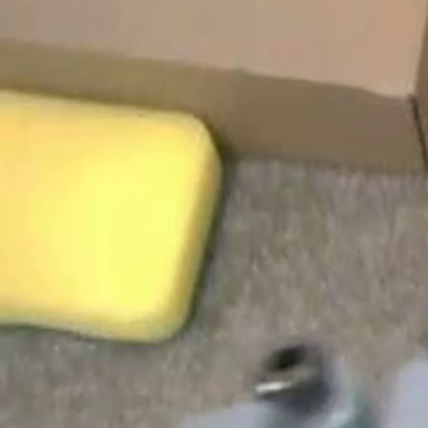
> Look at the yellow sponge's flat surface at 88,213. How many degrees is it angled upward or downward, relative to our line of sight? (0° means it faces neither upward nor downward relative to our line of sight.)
Up by 24°.
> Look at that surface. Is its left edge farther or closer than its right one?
Farther.
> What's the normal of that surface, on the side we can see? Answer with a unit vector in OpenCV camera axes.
(-0.23, -0.38, -0.90)
